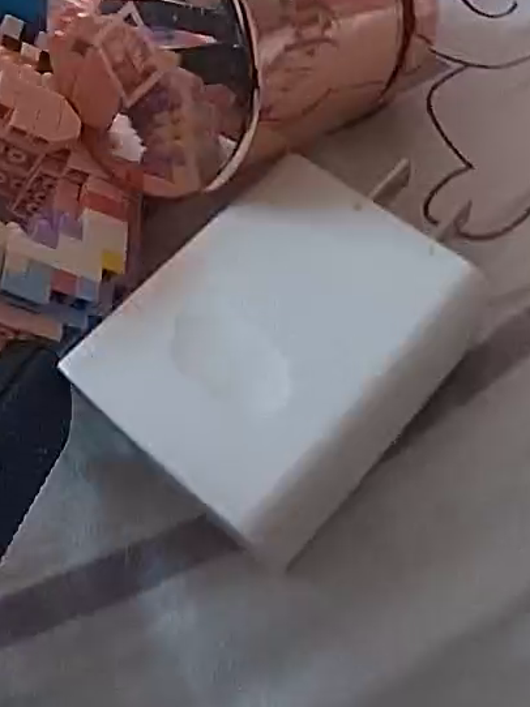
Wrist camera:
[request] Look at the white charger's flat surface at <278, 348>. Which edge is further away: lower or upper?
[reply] upper
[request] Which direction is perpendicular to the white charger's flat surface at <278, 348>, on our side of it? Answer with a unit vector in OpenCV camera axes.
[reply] x=-0.12, y=-0.40, z=-0.91
